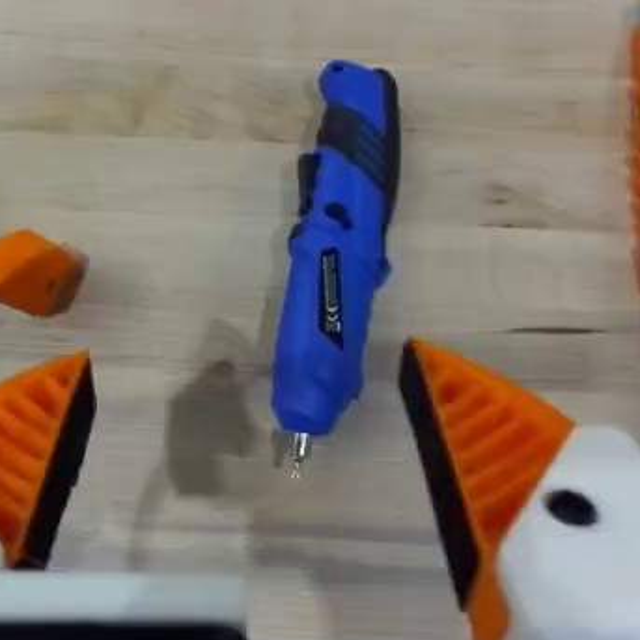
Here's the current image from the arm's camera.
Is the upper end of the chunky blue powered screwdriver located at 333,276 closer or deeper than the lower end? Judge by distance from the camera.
deeper
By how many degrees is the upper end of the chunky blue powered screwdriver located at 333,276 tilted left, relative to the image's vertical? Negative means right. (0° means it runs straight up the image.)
-10
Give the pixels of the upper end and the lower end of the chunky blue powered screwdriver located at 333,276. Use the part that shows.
372,64 and 296,476
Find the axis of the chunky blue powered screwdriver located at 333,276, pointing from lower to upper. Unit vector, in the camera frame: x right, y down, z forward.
(0.18, -0.97, 0.17)
